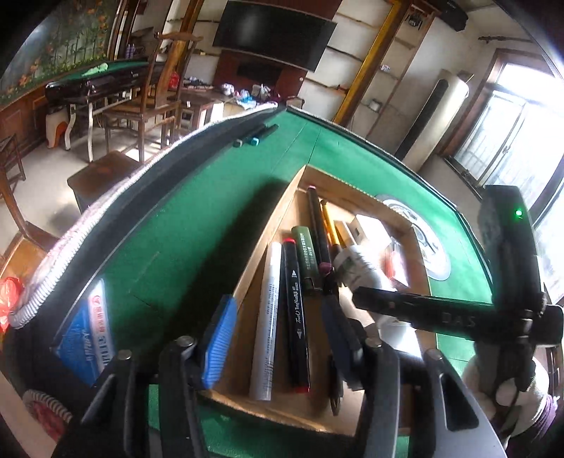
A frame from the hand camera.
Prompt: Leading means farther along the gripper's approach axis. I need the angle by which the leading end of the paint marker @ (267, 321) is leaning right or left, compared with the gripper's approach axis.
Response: Right by 4 degrees

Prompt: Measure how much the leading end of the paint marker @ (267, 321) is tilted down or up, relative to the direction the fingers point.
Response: Up by 29 degrees

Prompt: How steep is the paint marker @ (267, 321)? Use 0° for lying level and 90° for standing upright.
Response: 3 degrees

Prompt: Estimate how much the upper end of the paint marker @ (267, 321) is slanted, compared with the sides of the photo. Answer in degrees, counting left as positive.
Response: -5

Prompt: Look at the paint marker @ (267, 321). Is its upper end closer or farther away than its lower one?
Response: Farther away

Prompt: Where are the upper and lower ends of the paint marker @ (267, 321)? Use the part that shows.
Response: (274, 242) and (260, 400)

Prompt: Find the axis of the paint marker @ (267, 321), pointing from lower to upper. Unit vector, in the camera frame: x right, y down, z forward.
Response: [0.04, -0.65, 0.76]

